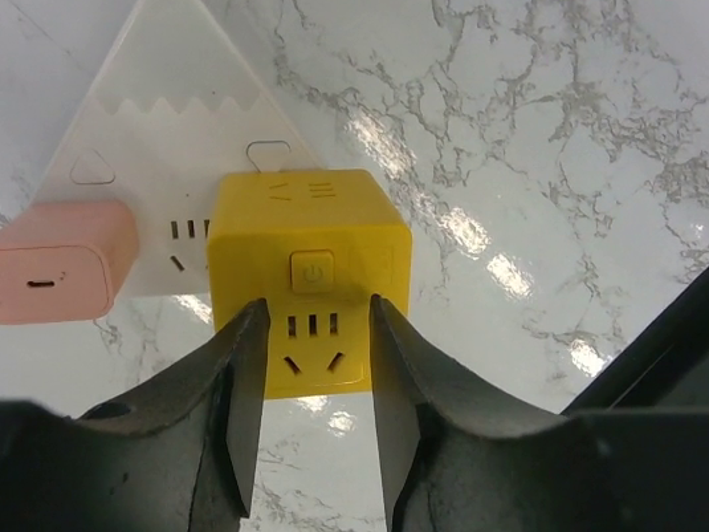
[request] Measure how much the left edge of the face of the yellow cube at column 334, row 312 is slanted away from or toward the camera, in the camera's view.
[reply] 9° toward the camera.
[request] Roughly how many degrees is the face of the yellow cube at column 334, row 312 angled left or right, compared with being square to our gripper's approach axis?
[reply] 7° right.
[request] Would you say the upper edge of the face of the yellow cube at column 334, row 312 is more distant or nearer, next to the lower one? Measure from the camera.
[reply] Nearer.
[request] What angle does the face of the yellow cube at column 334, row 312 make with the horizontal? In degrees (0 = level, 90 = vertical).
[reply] 14°.
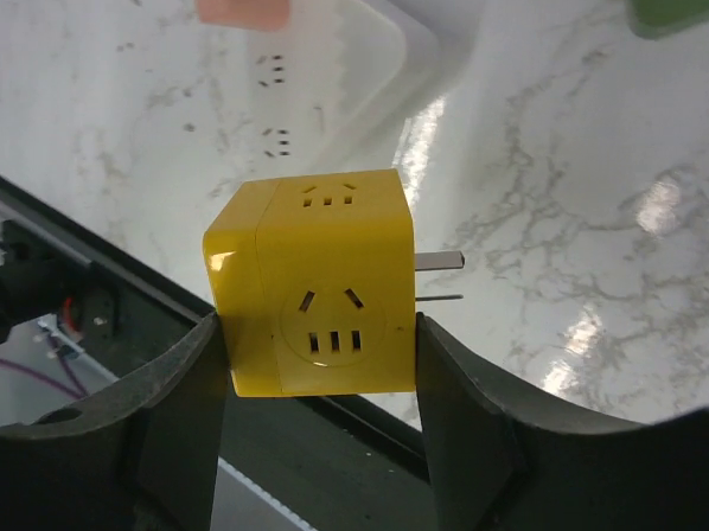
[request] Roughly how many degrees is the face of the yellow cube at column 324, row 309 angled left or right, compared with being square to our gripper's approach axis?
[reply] 4° left.
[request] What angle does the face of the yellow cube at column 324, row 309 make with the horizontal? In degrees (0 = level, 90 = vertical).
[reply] 27°.
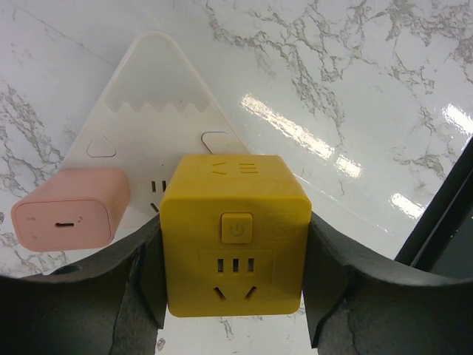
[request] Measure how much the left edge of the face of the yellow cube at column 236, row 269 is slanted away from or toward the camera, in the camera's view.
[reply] 3° toward the camera.
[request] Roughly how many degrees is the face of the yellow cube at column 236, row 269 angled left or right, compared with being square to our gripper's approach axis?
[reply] 4° right.
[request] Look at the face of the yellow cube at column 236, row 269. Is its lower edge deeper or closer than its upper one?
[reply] Deeper.
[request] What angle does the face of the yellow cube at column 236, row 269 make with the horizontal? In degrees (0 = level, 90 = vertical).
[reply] 11°.
